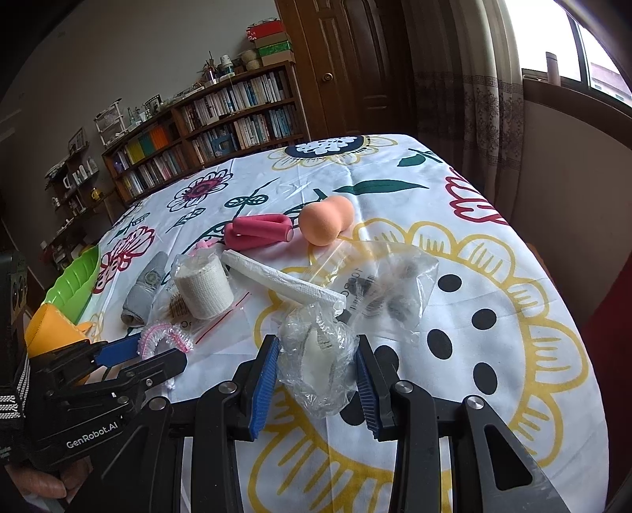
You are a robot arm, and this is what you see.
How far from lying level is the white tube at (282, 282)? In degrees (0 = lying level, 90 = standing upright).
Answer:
4 deg
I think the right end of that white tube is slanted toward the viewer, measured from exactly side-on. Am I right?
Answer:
Yes
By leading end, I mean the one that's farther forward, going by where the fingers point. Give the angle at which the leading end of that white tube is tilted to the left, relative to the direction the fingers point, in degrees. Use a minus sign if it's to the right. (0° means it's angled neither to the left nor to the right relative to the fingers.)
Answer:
51
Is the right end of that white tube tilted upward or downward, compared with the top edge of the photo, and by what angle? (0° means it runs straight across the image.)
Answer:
Downward by 23 deg
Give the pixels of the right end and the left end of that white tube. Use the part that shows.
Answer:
(344, 308) and (221, 255)
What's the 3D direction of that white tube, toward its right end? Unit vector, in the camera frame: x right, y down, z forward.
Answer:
(0.77, 0.23, -0.59)
